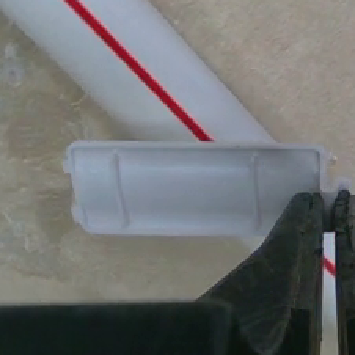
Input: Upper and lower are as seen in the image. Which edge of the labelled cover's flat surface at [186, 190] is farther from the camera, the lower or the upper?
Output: Lower
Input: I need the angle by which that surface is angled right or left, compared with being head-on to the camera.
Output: 12 degrees left
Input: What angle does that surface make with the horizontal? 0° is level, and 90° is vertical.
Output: 22 degrees
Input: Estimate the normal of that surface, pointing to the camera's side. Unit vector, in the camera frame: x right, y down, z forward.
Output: x=-0.20, y=0.39, z=-0.90
